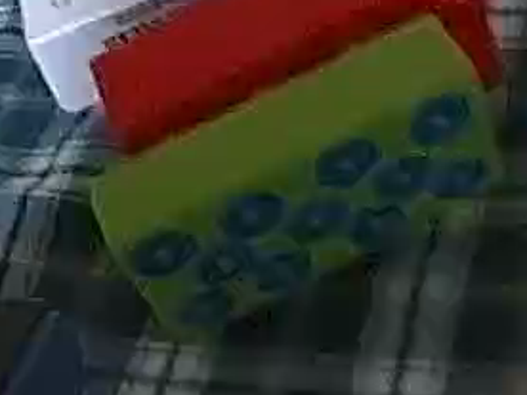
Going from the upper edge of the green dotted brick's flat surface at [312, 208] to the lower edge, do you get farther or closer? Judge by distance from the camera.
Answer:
farther
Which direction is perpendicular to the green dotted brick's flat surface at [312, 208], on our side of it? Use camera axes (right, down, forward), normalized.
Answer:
(0.32, 0.67, -0.67)
